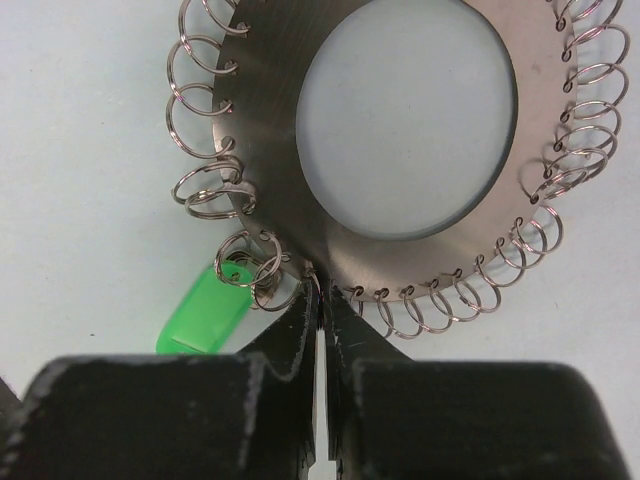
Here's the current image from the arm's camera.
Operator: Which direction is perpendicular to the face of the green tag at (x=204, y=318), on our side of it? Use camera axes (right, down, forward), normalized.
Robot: x=0.21, y=0.29, z=-0.93
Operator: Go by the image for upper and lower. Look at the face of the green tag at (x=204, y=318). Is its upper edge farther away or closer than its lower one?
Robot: closer
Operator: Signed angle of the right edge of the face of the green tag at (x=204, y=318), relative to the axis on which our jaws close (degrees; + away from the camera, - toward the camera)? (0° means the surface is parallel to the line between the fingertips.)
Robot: 13
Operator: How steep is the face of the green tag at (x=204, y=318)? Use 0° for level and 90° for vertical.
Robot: 4°
